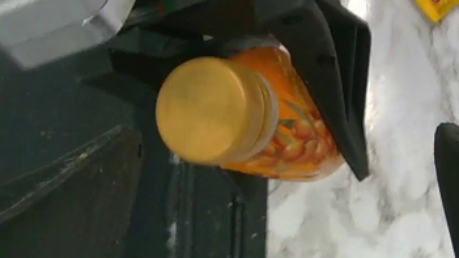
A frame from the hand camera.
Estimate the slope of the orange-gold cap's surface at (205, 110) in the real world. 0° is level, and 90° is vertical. 4°
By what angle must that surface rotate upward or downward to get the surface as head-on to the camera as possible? turn it 5° down
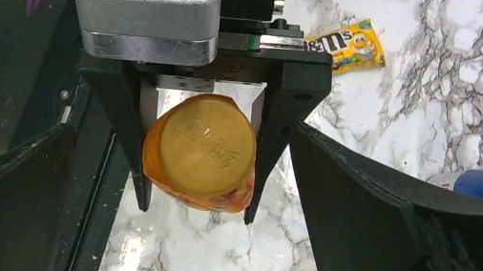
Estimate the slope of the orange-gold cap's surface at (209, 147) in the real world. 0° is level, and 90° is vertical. 5°
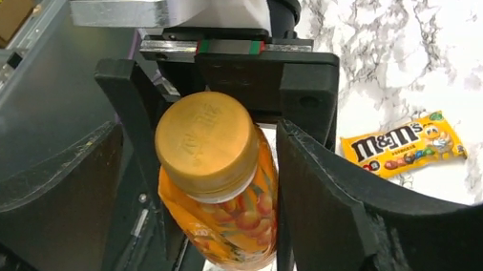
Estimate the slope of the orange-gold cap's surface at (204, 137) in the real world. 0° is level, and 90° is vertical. 5°
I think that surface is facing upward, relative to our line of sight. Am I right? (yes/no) yes
